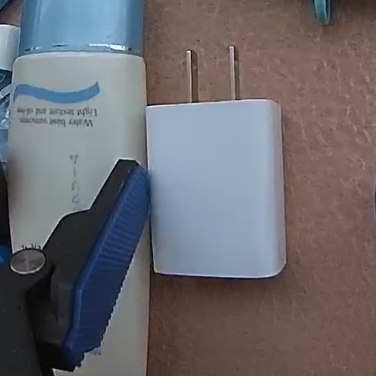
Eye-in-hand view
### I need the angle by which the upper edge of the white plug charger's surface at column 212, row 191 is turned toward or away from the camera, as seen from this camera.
4 deg toward

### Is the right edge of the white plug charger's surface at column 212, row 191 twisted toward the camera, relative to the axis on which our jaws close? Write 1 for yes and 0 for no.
1

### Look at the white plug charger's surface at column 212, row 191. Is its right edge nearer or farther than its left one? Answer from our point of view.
nearer

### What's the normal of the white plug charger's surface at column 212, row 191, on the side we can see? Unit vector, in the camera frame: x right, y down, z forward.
x=-0.34, y=0.06, z=-0.94

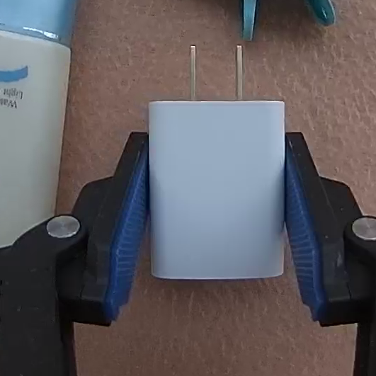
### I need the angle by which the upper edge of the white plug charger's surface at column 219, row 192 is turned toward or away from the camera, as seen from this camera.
6 deg toward

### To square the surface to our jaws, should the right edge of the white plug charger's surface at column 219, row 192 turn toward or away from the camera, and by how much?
turn it 2 deg away from the camera

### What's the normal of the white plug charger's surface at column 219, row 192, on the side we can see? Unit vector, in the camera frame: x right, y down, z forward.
x=-0.09, y=0.10, z=-0.99

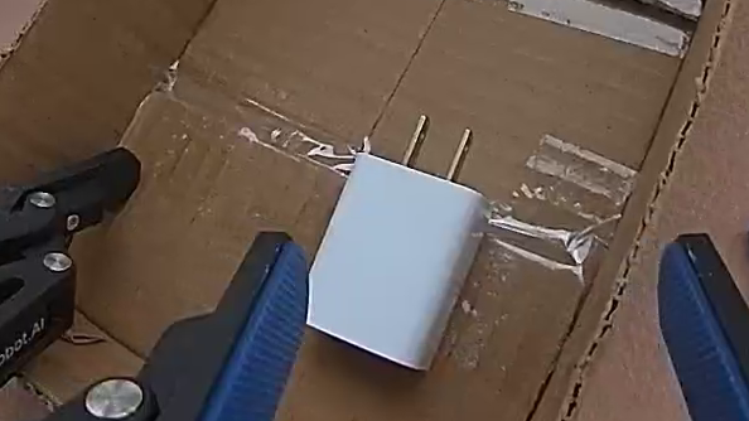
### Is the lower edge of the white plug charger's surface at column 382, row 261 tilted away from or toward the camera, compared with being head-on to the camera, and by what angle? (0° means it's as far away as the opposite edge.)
8 deg toward

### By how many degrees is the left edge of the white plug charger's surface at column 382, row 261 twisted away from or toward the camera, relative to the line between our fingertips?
8 deg away

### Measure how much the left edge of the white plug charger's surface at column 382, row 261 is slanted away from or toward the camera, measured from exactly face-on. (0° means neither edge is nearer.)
15 deg away

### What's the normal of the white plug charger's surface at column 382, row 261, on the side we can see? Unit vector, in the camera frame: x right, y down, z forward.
x=-0.26, y=-0.20, z=-0.95

